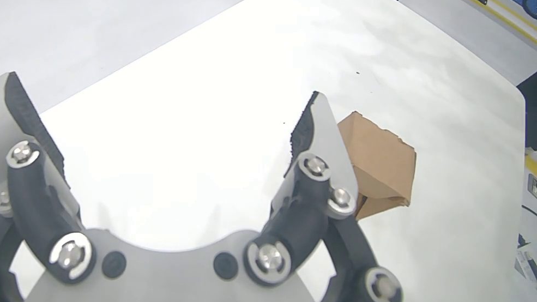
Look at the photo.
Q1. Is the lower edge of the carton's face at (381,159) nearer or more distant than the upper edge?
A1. Nearer.

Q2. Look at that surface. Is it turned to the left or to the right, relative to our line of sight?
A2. Right.

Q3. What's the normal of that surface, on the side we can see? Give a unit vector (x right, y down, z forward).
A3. (0.42, -0.39, -0.82)

